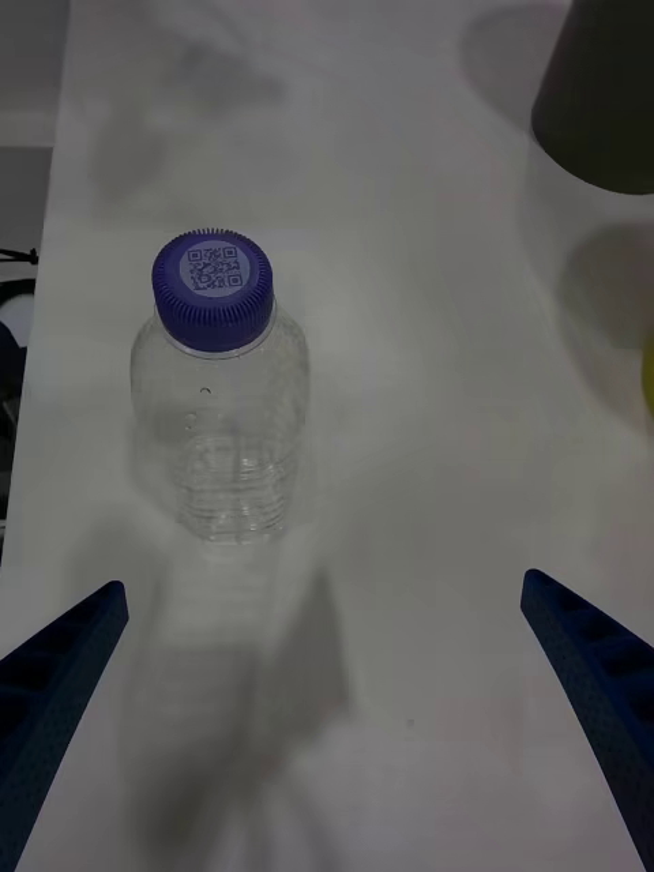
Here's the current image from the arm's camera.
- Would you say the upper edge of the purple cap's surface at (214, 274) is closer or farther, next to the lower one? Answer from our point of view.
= Farther.
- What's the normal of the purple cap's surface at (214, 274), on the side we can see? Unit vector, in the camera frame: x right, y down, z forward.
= [0.14, -0.39, -0.91]
